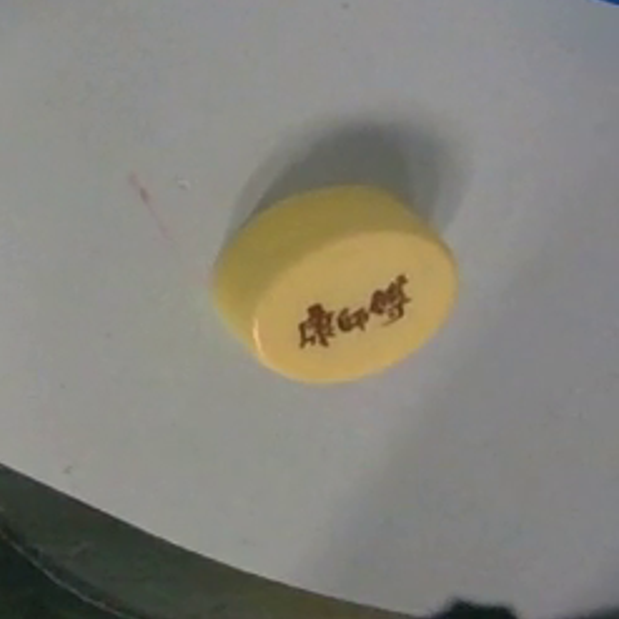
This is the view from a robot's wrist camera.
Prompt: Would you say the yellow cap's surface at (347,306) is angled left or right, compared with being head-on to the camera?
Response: Right

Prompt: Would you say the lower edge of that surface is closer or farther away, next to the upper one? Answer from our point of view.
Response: Farther away

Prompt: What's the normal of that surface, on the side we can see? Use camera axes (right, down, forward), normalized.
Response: [0.41, 0.55, -0.73]

